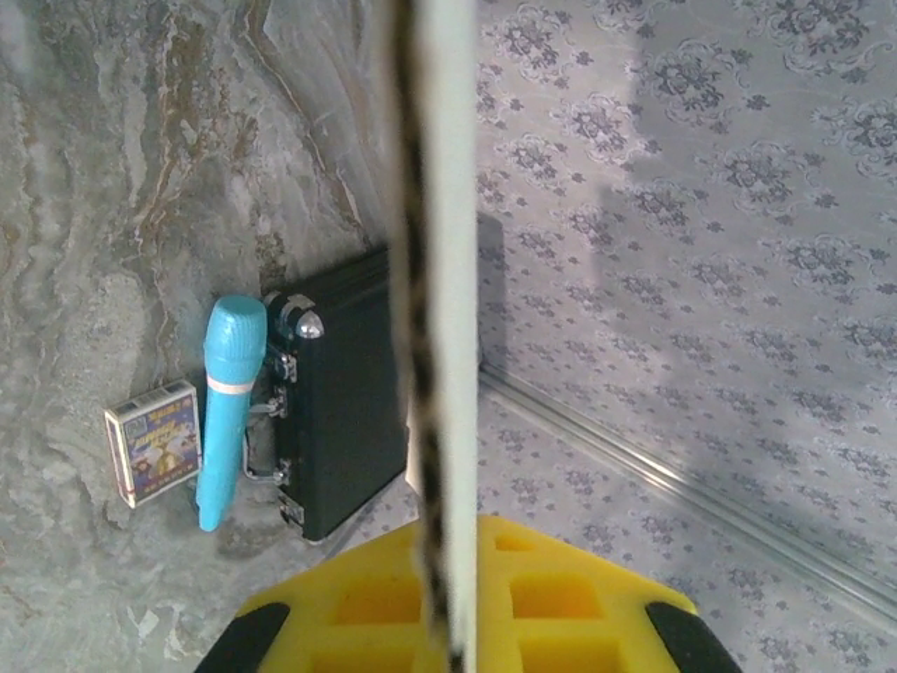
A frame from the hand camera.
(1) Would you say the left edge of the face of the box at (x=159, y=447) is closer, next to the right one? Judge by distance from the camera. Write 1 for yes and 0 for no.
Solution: 1
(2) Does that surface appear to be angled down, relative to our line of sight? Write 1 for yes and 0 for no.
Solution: 1
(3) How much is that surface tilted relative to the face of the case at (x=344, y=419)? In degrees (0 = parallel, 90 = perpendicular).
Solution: 1 deg.
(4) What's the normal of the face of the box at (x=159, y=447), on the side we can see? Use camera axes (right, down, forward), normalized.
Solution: x=0.79, y=0.42, z=-0.44
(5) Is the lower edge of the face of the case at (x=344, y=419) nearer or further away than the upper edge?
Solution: Further away.
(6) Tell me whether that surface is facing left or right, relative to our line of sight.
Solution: Right.
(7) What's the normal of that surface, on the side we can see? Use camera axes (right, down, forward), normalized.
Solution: x=0.78, y=0.44, z=-0.44
